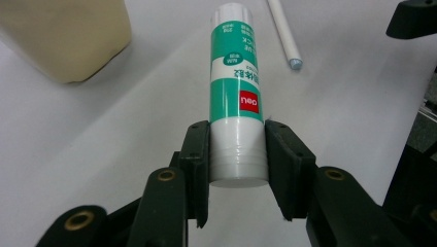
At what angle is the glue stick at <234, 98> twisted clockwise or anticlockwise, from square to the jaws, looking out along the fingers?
anticlockwise by 1 degree

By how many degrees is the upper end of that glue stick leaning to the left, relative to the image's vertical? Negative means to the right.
3

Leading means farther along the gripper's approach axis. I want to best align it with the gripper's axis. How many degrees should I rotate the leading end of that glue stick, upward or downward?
turn it down by 48 degrees

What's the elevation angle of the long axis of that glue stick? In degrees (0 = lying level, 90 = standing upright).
0 degrees

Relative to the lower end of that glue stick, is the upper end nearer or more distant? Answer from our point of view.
more distant

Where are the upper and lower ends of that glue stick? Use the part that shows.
<230, 3> and <238, 187>

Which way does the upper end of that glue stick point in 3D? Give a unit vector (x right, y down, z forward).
x=-0.01, y=-0.92, z=0.40

